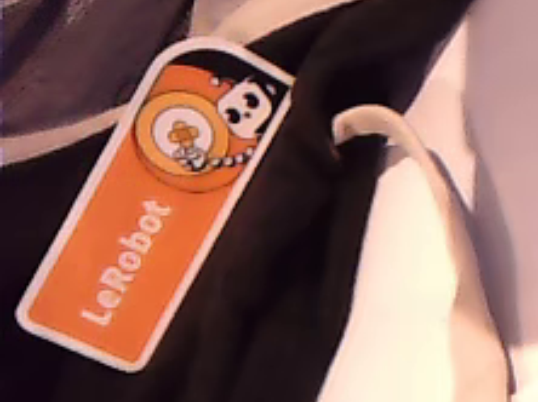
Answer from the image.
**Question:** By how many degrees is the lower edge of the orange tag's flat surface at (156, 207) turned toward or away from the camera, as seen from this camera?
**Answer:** away by 1°

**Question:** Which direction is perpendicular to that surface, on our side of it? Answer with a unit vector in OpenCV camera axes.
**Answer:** (-0.05, 0.00, -1.00)

